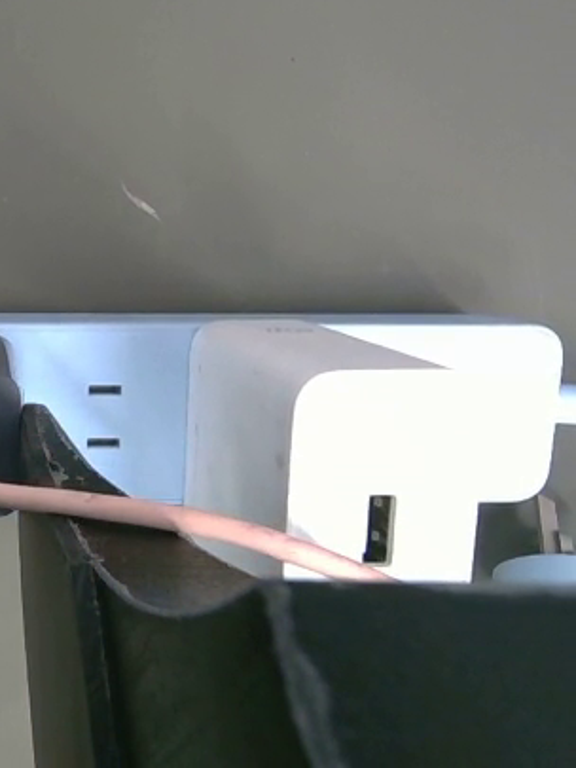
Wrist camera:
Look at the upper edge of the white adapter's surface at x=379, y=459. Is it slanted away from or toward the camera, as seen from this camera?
toward
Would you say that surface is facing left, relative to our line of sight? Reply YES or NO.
NO
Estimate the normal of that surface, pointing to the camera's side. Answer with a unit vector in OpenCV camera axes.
x=0.39, y=0.25, z=-0.88
